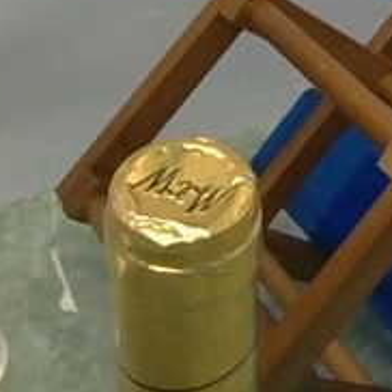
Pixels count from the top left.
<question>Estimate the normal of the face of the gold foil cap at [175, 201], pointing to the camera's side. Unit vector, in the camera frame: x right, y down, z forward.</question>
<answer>x=-0.05, y=-0.69, z=-0.72</answer>
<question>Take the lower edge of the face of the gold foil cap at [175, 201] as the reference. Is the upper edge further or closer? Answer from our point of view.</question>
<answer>Further.</answer>
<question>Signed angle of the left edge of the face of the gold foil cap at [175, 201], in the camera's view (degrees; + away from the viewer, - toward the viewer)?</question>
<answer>5</answer>
